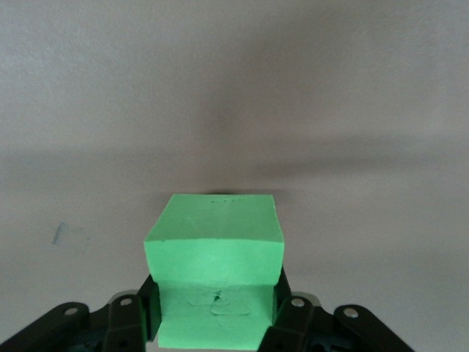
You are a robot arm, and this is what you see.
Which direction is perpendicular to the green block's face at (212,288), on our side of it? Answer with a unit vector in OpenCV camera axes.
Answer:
x=-0.02, y=0.26, z=-0.96
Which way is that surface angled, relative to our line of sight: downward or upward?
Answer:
Down.
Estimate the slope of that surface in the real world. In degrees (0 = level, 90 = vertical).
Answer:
4°.
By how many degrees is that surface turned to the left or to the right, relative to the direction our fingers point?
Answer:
1° left.
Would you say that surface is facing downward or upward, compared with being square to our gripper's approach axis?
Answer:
Down.
